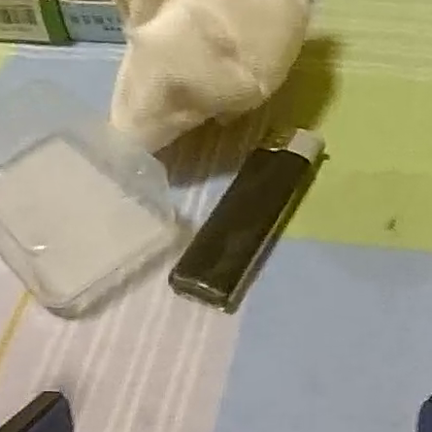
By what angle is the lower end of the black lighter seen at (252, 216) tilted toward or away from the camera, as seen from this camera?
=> 35° toward the camera.
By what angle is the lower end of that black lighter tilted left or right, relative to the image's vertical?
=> 34° left.
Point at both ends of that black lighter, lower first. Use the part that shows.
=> (194, 304) and (311, 129)
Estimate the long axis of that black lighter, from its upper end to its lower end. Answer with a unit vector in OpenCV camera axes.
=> (-0.49, 0.69, -0.54)
